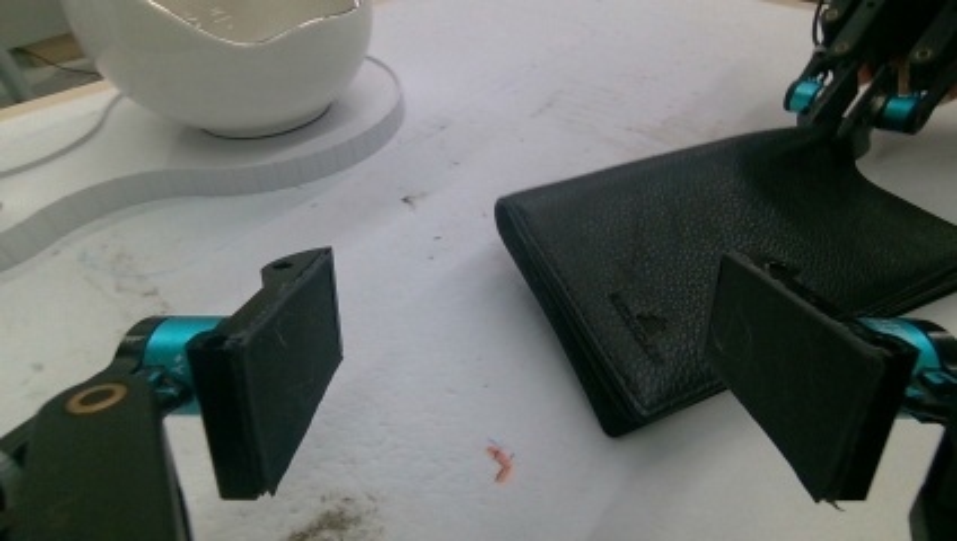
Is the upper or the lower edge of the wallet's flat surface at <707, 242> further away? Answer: the upper edge
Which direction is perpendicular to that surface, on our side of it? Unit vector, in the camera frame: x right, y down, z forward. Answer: (0.06, -0.62, -0.78)
